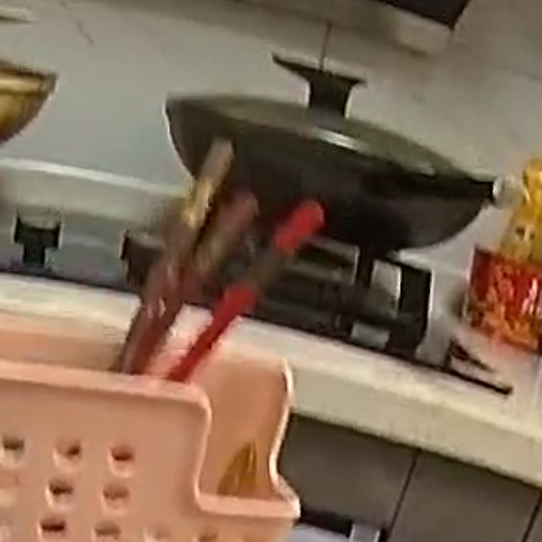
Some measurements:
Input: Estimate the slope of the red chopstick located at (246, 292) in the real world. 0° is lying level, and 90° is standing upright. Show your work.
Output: Ends: lower (174, 385); upper (318, 202)
Axis, upper to lower (right, down, forward): (-0.59, 0.79, -0.15)
Up: (0.28, -0.95, -0.15)
Result: 63°.
